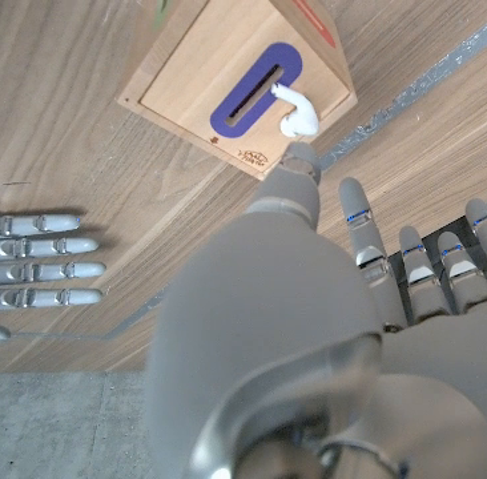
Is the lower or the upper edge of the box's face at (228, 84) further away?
the lower edge
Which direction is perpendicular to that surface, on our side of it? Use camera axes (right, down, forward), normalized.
(0.02, 0.84, -0.54)
